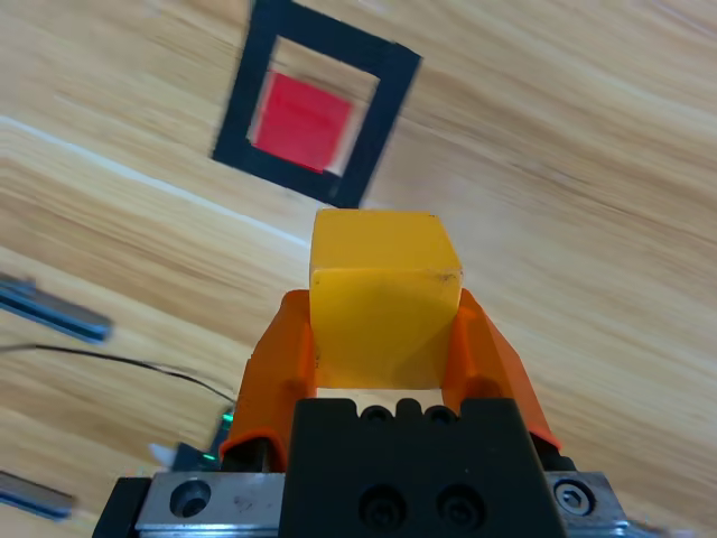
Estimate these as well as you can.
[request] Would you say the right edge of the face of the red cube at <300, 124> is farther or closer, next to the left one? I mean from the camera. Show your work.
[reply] Normal (right, down, forward): [-0.07, 0.31, -0.95]
Result: Closer.
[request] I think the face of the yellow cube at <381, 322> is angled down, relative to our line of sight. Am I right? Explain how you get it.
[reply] Normal (right, down, forward): [0.01, 0.47, -0.88]
Result: Yes.
